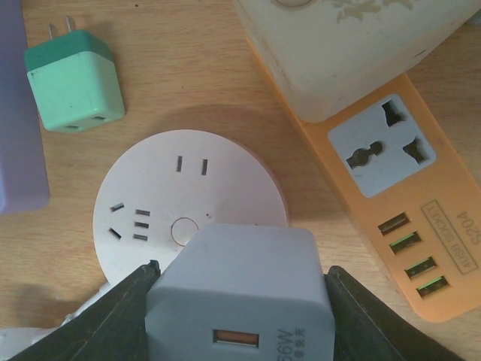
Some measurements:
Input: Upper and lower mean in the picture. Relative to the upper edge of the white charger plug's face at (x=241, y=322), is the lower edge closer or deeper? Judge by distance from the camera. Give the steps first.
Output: Normal (right, down, forward): x=-0.14, y=0.10, z=-0.98
Result: deeper
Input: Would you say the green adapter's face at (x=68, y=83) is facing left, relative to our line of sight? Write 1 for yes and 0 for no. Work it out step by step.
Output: Normal (right, down, forward): x=-0.13, y=0.07, z=-0.99
Result: 1
